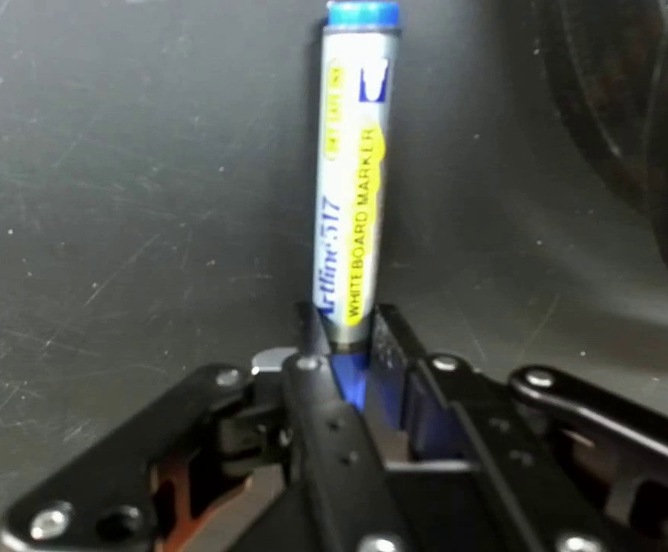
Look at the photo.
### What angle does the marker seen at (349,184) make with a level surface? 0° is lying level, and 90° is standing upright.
0°

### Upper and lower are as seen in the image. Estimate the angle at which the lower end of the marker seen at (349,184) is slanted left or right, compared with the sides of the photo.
left by 3°

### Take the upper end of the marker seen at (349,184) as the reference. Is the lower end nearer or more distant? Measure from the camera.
more distant

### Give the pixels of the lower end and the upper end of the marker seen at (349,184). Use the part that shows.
(340,350) and (359,0)

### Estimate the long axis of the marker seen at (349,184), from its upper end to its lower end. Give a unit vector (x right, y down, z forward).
[-0.04, 0.92, 0.38]

